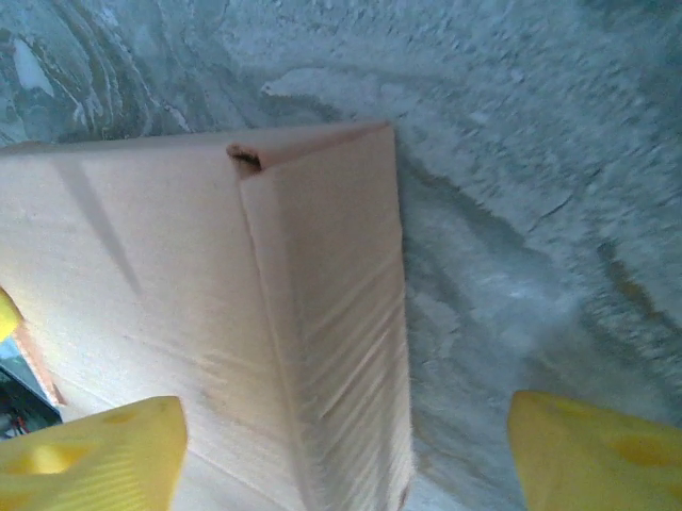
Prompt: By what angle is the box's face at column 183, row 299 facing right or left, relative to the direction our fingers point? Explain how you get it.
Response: Normal (right, down, forward): x=-0.53, y=0.43, z=-0.73
Fingers: x=0.00, y=-0.43, z=0.91
Result: 32 deg left

